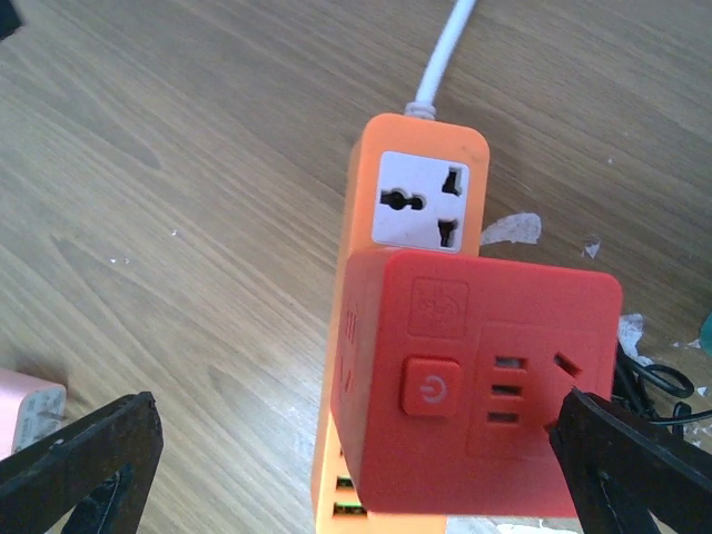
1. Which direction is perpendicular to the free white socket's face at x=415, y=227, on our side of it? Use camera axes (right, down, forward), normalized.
(0.07, -0.01, -1.00)
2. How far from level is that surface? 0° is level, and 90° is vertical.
19°
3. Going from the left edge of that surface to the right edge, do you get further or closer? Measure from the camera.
further
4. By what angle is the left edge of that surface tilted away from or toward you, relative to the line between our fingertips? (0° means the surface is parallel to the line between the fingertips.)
toward by 5°
